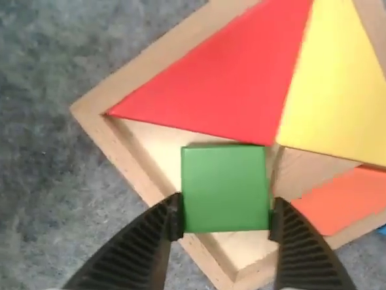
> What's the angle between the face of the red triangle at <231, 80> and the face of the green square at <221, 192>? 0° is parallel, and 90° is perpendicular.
12 degrees
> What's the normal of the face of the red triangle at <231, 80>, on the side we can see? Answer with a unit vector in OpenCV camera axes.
(-0.08, 0.24, -0.97)
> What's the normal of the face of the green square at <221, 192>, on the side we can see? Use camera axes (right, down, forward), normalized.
(-0.04, 0.04, -1.00)
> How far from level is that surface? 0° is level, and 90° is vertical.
15 degrees
